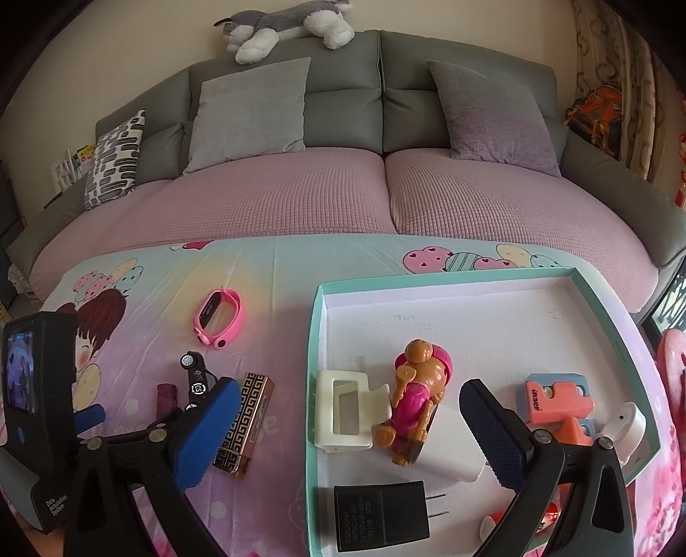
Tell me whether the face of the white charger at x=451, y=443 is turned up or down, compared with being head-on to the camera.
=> up
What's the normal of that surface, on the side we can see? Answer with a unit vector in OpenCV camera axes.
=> (-0.06, -0.74, -0.67)
